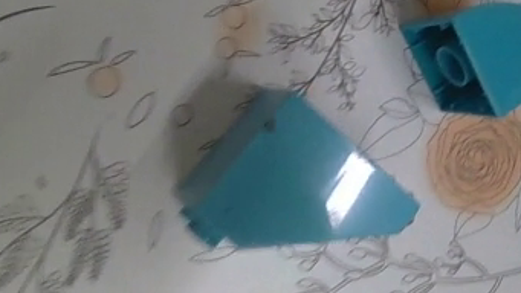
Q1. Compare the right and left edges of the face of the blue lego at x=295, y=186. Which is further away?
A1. the right edge

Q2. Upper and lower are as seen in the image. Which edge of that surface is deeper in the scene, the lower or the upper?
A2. the lower edge

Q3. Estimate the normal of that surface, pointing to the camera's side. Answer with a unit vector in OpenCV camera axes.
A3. (0.24, 0.10, -0.97)

